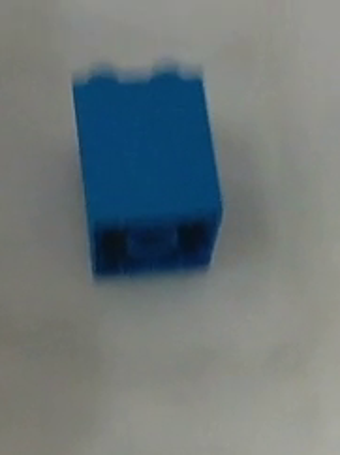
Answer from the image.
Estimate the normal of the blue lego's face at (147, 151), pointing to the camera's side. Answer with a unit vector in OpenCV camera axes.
(0.04, -0.41, -0.91)
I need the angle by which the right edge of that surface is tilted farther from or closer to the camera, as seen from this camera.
1° farther from the camera
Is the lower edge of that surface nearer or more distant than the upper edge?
Nearer
